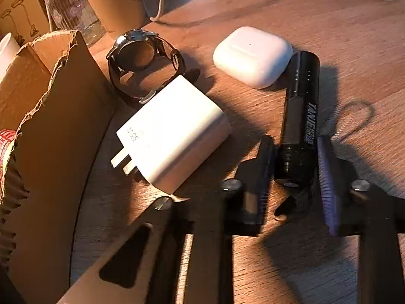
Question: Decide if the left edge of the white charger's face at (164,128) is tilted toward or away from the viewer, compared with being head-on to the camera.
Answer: Away from the viewer.

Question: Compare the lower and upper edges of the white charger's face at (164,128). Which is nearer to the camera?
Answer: The lower edge.

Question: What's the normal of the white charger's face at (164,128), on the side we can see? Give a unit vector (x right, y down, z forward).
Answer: [-0.32, -0.38, -0.87]

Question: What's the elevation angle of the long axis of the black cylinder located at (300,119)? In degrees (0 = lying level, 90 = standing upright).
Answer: 1 deg.

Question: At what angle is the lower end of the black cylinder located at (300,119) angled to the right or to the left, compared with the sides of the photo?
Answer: To the left by 4 deg.

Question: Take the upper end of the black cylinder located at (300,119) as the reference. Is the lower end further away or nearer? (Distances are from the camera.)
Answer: Nearer.

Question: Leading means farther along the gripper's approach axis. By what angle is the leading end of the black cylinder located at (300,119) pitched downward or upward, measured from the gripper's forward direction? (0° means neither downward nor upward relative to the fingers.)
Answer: Upward by 37 deg.

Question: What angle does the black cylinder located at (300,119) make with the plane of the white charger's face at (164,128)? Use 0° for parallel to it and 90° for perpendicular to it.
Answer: 1 deg.

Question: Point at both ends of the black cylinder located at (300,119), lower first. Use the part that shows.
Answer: (295,187) and (305,51)

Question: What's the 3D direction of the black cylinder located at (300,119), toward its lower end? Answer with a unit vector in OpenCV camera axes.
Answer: [-0.26, 0.92, -0.28]

